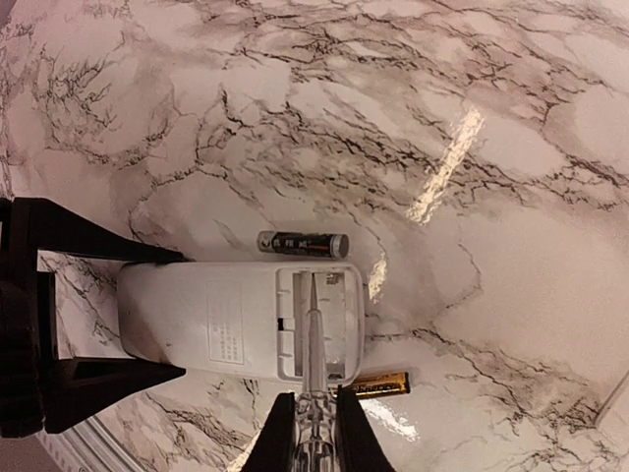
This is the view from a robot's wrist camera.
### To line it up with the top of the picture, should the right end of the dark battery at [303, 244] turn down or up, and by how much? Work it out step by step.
Ends: right [348, 248]; left [257, 240]
Result: Turn it 5° up

